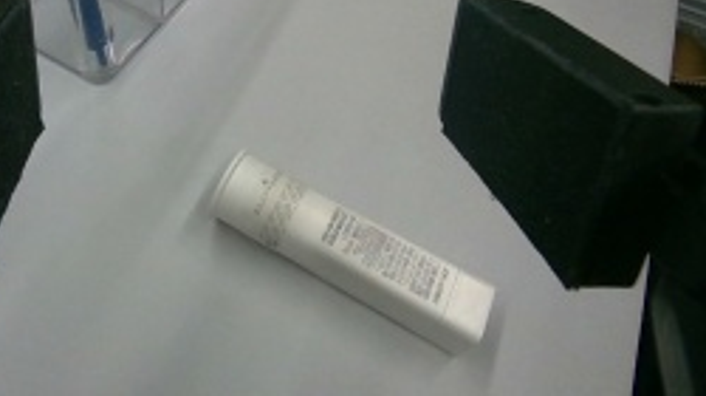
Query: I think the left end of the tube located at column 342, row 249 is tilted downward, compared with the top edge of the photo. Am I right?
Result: nope
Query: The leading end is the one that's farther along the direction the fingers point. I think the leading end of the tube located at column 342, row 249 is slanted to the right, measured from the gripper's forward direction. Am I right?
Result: nope
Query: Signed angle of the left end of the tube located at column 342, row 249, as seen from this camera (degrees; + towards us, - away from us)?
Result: 3
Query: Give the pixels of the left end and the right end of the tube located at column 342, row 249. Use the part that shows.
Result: column 219, row 179 and column 485, row 331
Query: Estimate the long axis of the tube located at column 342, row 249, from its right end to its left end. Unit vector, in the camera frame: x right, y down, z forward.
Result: x=-0.88, y=-0.47, z=-0.03
